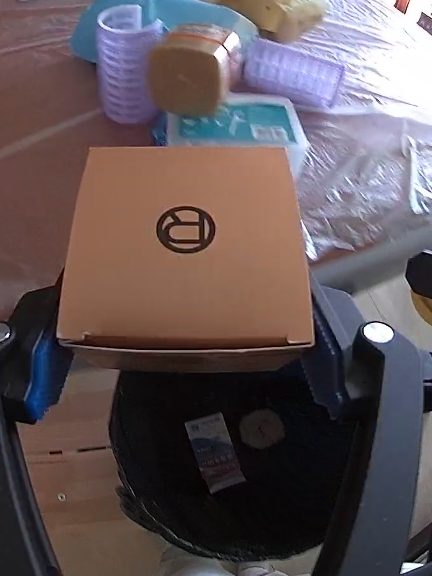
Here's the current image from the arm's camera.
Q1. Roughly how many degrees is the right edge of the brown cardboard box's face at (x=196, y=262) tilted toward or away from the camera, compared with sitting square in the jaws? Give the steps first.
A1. Normal (right, down, forward): x=0.09, y=-0.31, z=-0.95
Line between the fingertips: x=1.00, y=-0.01, z=0.09
Result: 0 degrees

